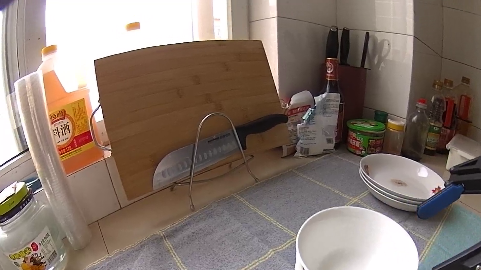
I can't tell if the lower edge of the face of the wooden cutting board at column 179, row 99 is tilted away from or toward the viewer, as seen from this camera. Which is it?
toward the viewer
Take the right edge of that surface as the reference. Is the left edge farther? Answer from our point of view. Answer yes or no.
no
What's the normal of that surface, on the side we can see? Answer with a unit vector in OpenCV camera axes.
x=0.51, y=-0.19, z=-0.84
